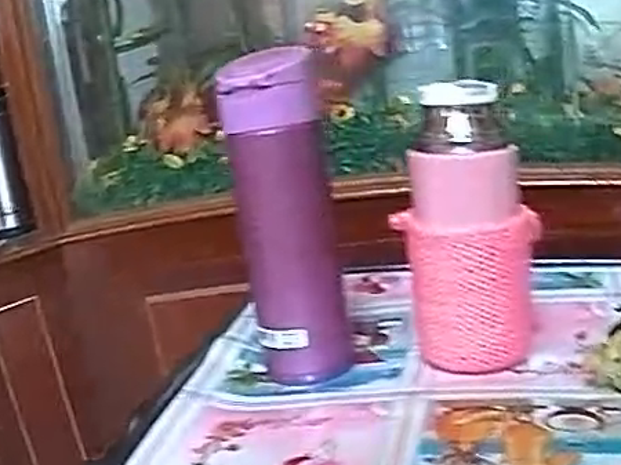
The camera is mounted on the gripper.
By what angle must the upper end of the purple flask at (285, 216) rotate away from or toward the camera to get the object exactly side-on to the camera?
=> turn it away from the camera by 11 degrees
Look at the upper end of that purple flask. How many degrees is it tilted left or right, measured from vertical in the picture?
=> left by 9 degrees
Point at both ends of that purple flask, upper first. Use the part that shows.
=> (259, 49) and (313, 384)
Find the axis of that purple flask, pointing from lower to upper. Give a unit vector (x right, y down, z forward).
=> (-0.15, -0.97, -0.20)
